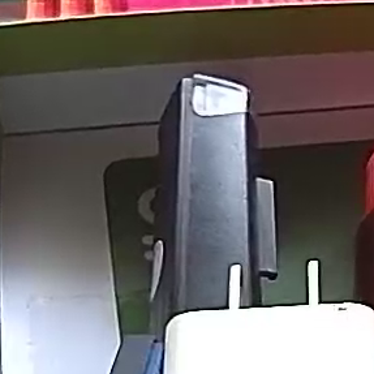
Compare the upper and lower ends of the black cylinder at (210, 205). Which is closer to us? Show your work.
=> Ends: upper (211, 76); lower (210, 335)
Axis, lower to upper (right, down, forward): (0.02, -0.79, 0.61)
Result: lower
